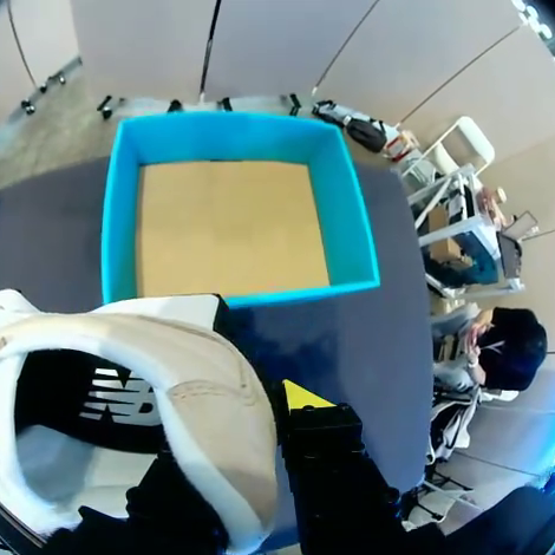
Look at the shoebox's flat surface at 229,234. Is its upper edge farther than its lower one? yep
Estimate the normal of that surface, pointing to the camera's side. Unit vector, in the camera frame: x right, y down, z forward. x=0.31, y=-0.16, z=-0.94
